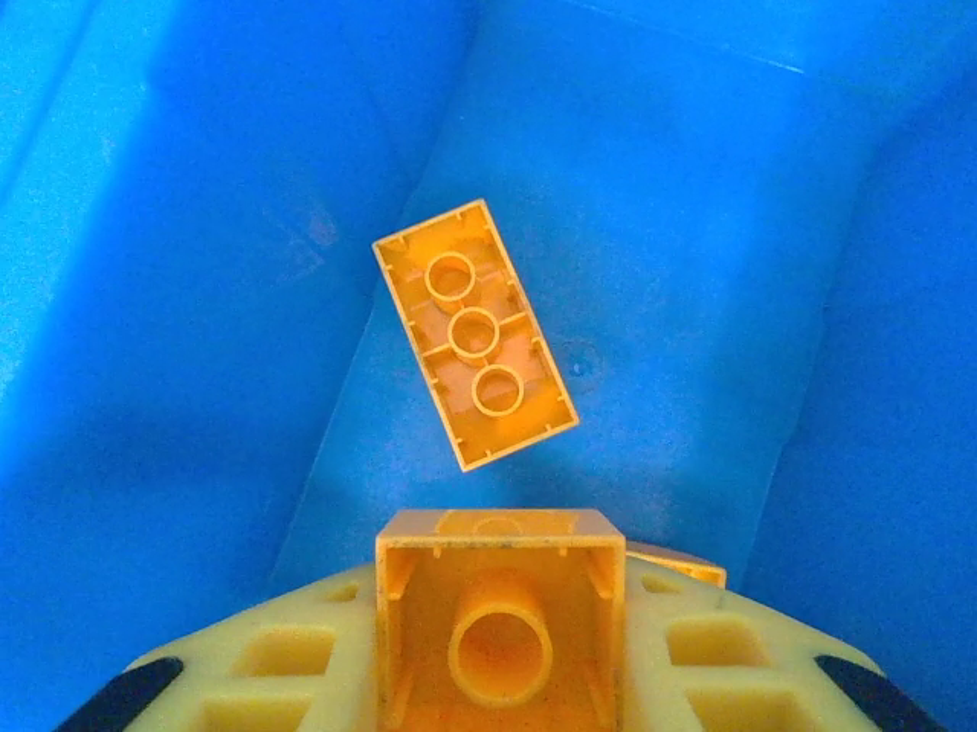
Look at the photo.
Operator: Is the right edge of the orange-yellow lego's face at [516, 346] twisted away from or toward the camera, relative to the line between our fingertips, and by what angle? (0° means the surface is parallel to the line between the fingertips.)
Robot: 3 degrees toward the camera
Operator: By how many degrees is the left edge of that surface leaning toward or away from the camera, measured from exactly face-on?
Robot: 1 degree away from the camera
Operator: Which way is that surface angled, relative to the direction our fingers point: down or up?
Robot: up
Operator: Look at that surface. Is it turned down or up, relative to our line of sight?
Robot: up
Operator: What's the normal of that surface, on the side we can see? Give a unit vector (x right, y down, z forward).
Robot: x=-0.07, y=-0.13, z=-0.99
